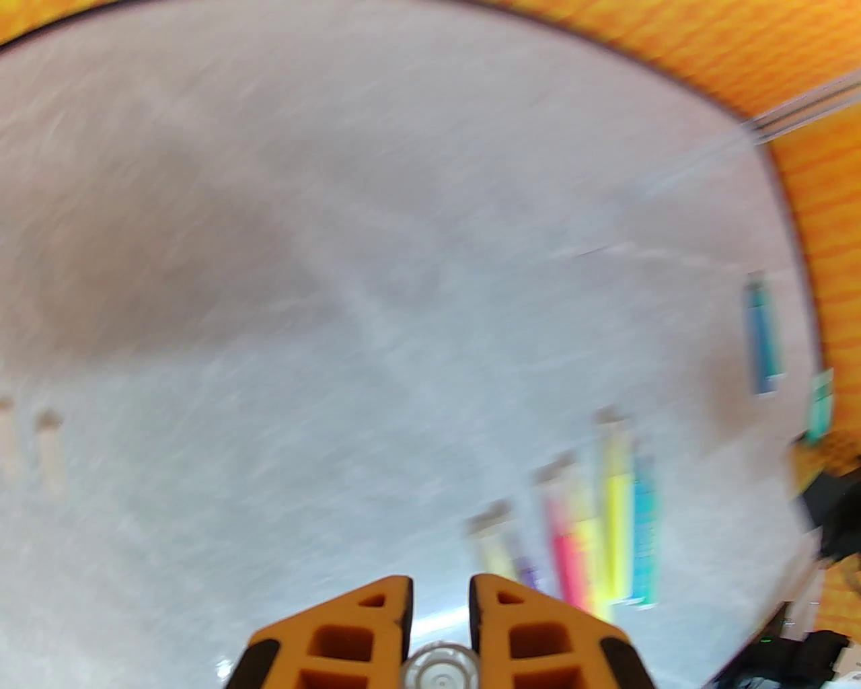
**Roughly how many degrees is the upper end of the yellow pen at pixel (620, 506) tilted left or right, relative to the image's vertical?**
1 degree left

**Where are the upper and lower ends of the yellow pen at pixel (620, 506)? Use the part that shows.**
(615, 407) and (618, 603)

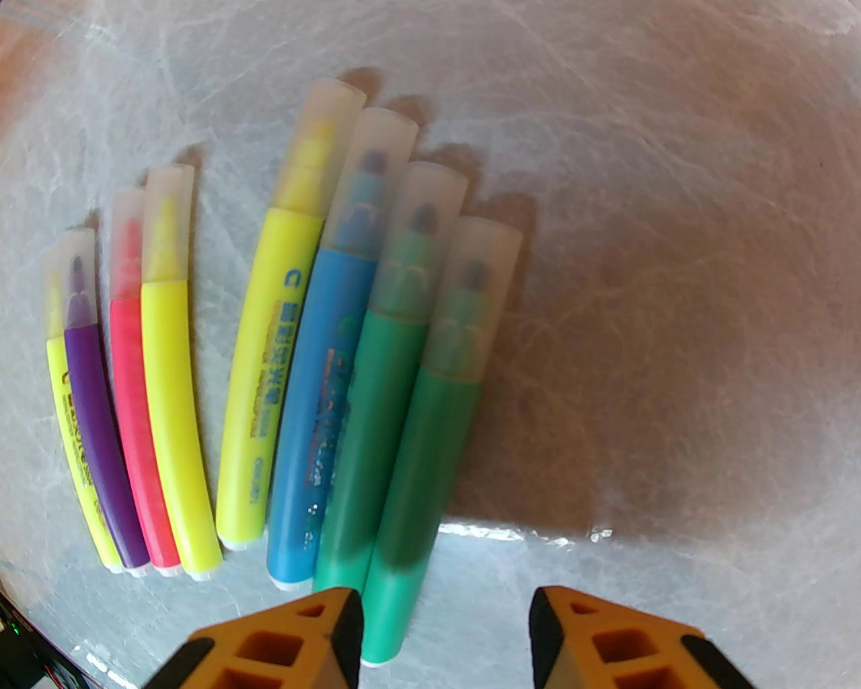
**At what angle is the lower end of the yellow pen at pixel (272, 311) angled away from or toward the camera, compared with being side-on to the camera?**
7 degrees away

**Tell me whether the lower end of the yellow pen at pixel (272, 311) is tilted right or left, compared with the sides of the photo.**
left

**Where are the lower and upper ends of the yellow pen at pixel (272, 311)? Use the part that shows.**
(239, 550) and (341, 81)

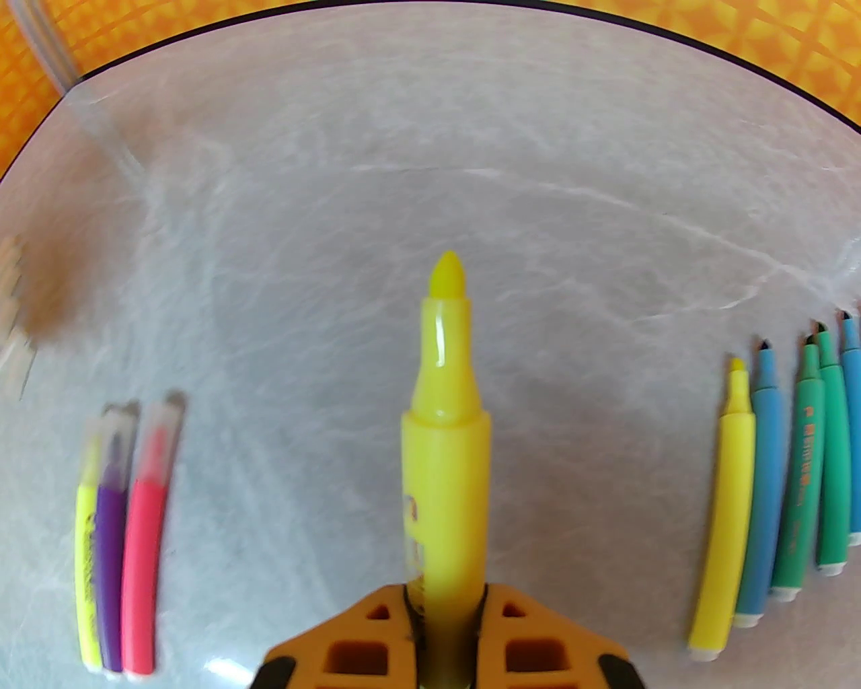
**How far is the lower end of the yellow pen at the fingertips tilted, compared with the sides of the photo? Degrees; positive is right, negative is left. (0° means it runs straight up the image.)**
1

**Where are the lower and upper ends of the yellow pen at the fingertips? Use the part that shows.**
(447, 688) and (442, 252)

